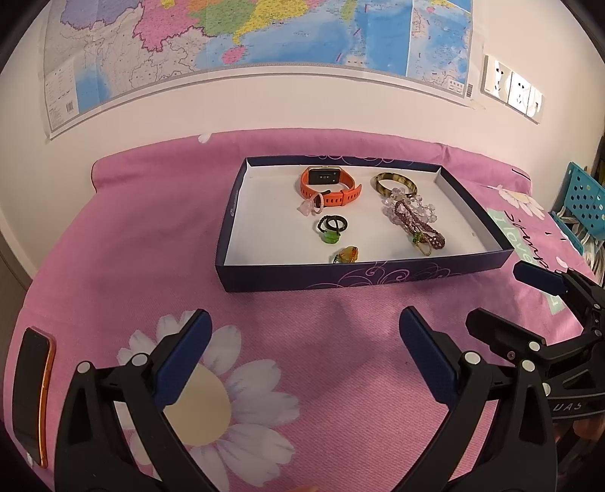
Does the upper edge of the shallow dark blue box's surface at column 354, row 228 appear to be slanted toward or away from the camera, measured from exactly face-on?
away

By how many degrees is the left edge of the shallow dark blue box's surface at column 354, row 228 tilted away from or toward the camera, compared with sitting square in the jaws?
1° toward

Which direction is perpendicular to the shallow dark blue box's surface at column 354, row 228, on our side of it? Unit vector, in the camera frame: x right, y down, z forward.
(0.03, -0.69, -0.72)

